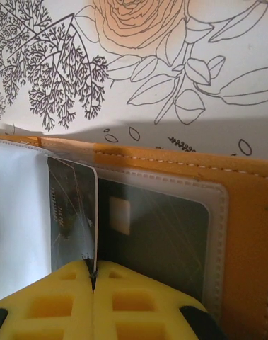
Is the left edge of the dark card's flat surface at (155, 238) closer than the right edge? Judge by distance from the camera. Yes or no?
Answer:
No
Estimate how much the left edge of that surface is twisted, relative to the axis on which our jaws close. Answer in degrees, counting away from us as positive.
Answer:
44
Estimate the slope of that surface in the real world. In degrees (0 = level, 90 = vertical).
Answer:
3°
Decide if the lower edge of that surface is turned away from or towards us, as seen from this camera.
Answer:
Away
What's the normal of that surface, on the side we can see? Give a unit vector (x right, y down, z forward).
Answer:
x=-0.56, y=0.11, z=-0.82
